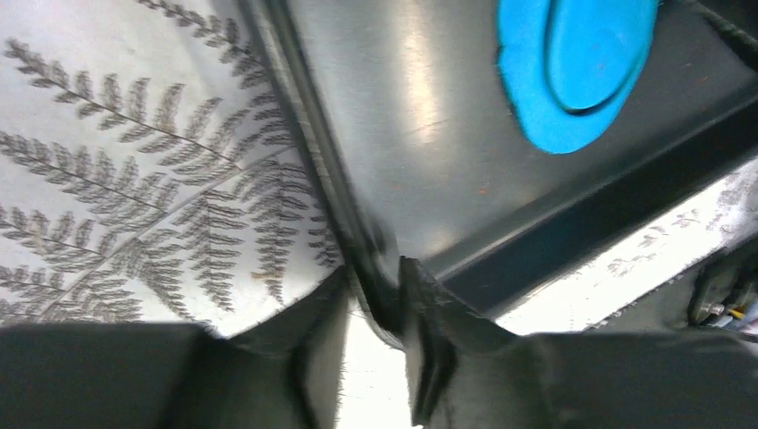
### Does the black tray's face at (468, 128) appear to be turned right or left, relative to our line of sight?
right

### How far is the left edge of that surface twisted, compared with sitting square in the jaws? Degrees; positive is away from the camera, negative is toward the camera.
-25

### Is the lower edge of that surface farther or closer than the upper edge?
farther

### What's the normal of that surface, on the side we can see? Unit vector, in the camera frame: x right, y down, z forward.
x=0.42, y=0.41, z=-0.81

